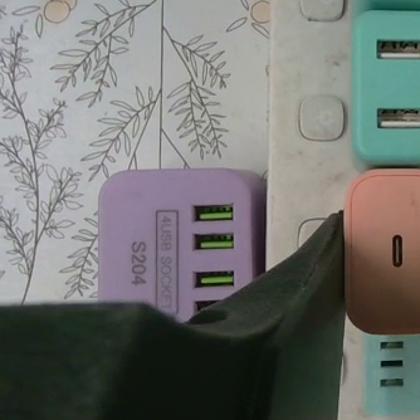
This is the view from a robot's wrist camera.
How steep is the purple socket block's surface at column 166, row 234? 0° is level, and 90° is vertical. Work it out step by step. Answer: Normal (right, down, forward): x=-0.25, y=0.03, z=-0.97
Up: x=-0.25, y=0.03, z=-0.97
Result: 0°
